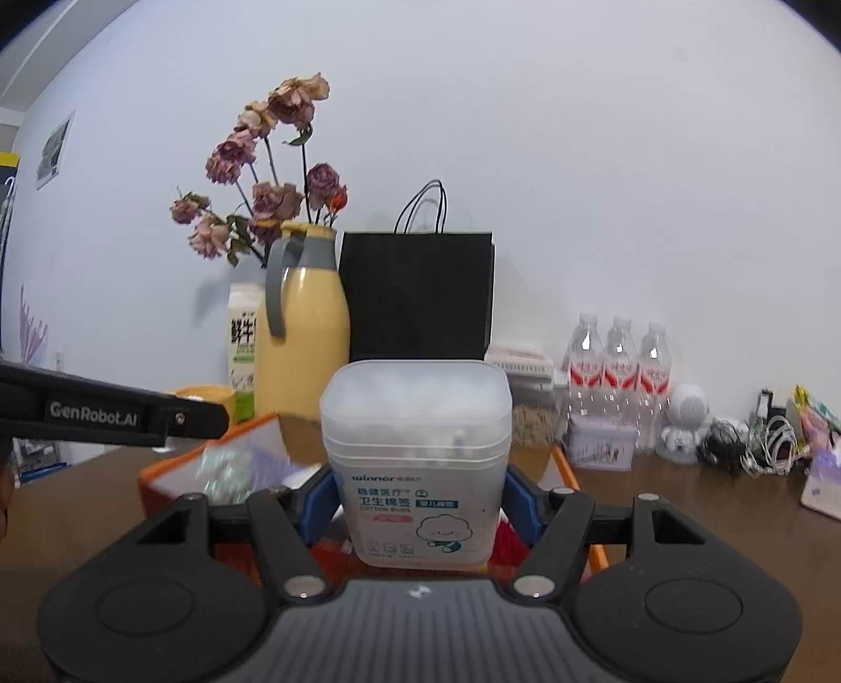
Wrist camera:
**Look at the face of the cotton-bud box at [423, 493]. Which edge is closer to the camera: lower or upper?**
Upper

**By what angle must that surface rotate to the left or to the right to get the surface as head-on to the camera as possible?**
Turn it 5 degrees right

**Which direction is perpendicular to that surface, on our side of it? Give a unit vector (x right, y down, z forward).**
[-0.07, 0.38, -0.92]

